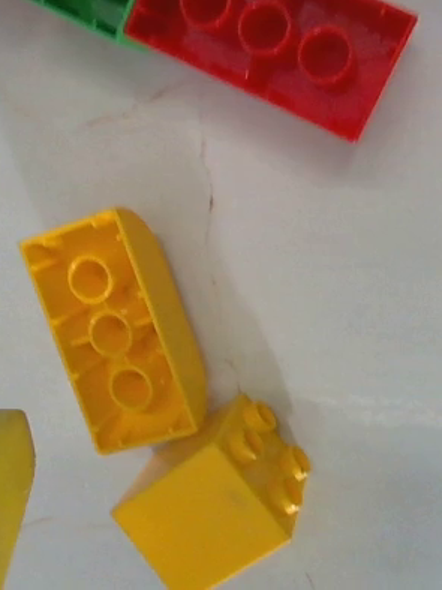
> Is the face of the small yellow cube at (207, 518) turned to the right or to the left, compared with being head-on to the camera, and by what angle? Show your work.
Normal (right, down, forward): (-0.26, 0.23, -0.94)
Result: 19 degrees to the left
